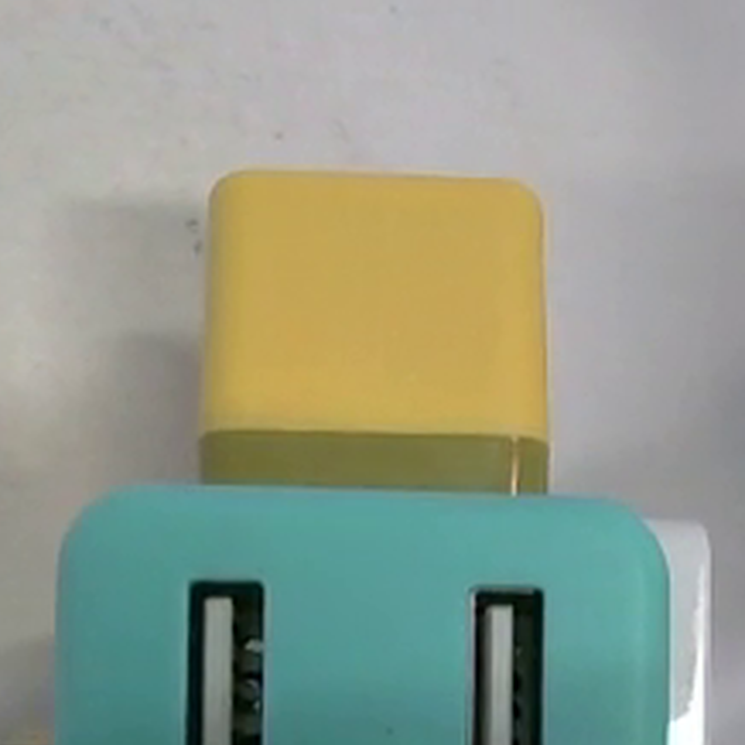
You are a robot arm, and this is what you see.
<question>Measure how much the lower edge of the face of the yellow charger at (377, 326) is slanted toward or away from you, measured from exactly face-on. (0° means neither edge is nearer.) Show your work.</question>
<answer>Normal (right, down, forward): x=0.01, y=-0.37, z=-0.93
Result: Toward by 24 degrees</answer>
